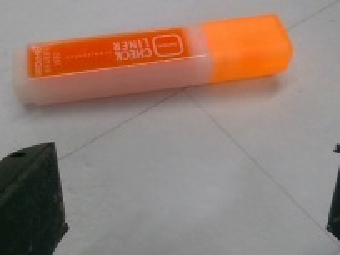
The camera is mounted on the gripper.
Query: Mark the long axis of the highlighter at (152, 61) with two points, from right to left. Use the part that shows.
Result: (292, 43) and (12, 80)
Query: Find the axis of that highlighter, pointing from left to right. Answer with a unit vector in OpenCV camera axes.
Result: (0.98, -0.15, 0.13)
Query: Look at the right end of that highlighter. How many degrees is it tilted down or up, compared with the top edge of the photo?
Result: Up by 7°.
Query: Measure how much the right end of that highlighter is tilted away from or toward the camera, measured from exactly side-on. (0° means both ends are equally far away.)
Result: Away by 7°.
